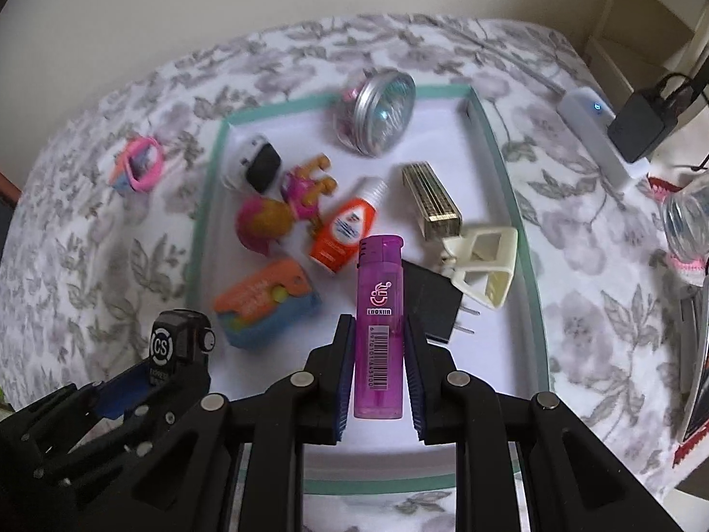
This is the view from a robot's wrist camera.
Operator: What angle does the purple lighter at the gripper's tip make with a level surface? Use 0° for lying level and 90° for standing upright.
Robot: 2 degrees.
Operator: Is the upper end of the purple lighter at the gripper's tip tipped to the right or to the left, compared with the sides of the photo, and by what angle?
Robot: 0 degrees.
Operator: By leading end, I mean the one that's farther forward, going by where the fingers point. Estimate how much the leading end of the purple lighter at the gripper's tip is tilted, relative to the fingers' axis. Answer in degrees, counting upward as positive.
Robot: 53
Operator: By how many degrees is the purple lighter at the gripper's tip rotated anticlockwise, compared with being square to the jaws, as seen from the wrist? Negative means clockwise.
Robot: 0
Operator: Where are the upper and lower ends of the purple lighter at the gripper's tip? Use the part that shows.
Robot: <378, 235> and <378, 419>
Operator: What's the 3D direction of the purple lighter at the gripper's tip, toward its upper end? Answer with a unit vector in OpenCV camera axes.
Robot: (0.03, -0.95, 0.32)
